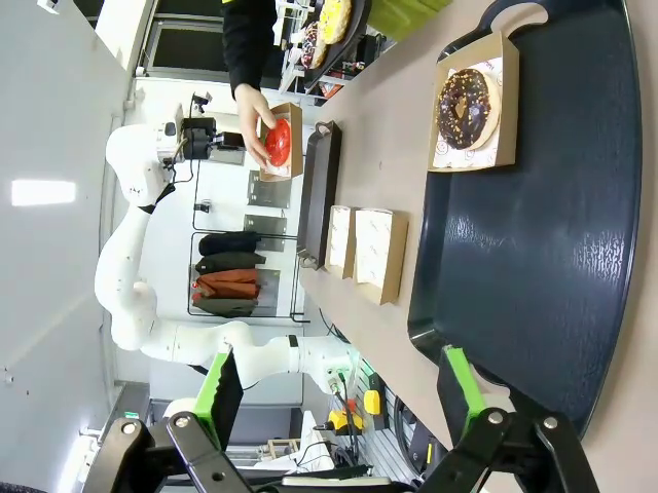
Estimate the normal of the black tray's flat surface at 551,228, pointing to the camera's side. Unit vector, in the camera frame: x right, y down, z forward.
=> (-0.95, -0.07, -0.29)
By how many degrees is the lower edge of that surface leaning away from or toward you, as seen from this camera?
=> toward by 8 degrees
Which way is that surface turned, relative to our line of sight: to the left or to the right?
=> left
